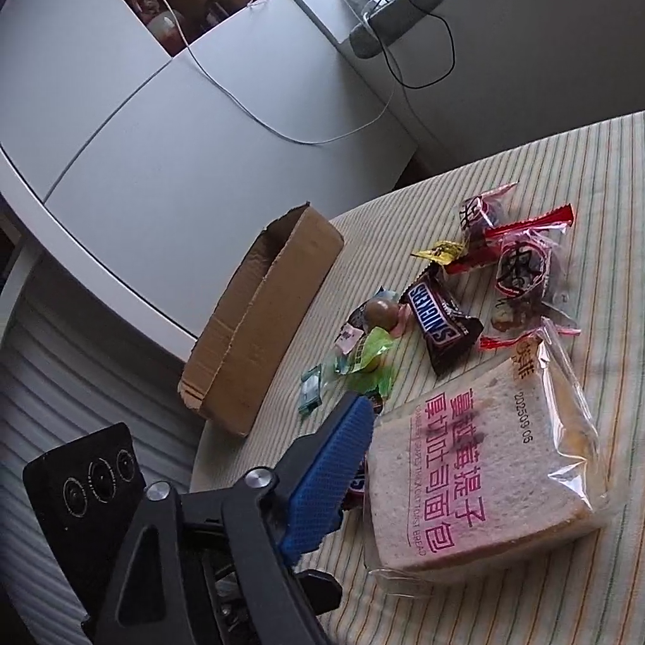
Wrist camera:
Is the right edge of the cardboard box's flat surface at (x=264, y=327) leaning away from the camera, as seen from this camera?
yes
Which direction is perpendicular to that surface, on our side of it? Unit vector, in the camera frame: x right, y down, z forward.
(0.58, 0.10, -0.81)
